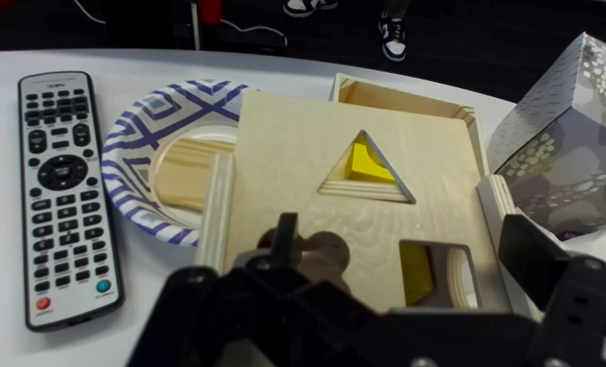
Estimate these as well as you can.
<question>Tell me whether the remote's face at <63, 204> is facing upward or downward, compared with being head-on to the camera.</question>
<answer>up</answer>
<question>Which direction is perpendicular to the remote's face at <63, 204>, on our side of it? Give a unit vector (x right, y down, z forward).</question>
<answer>[0.14, -0.54, -0.83]</answer>
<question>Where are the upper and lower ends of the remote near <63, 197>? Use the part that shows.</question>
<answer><54, 69> and <71, 325></answer>
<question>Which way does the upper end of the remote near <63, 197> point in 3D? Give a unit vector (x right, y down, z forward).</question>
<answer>[-0.34, -0.82, 0.47]</answer>
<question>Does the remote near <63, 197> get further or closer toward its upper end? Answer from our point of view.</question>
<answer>further</answer>
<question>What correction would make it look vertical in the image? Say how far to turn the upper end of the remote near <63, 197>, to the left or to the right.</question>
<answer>turn it right by 4 degrees</answer>
